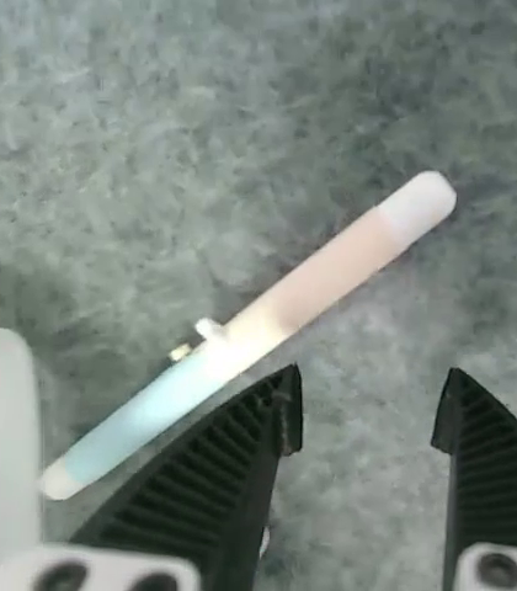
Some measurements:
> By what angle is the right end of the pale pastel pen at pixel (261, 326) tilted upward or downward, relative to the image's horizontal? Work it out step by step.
Ends: right (447, 181); left (46, 495)
Result: 38 degrees upward.
